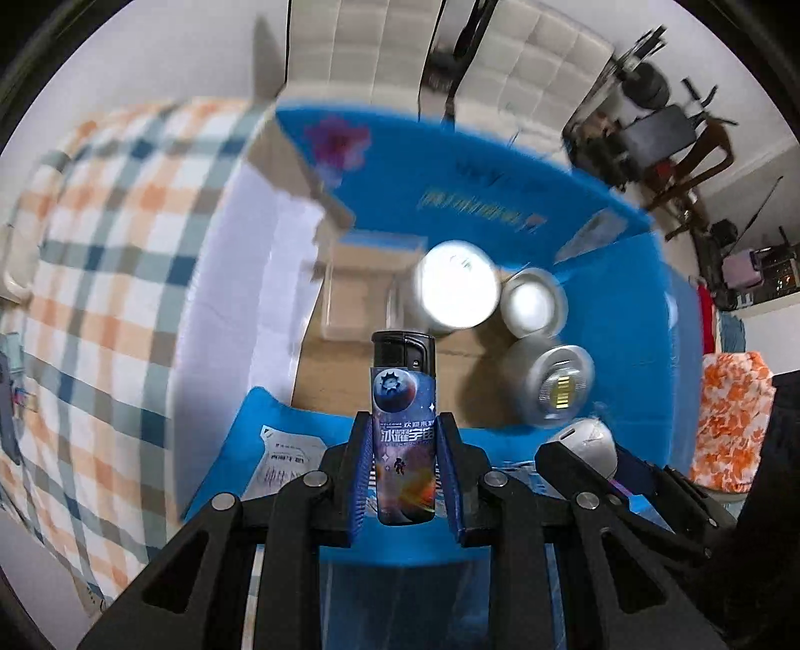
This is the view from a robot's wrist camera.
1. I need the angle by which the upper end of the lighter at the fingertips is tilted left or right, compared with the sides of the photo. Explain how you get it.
Ends: upper column 406, row 330; lower column 402, row 526
Result: 1 degree right
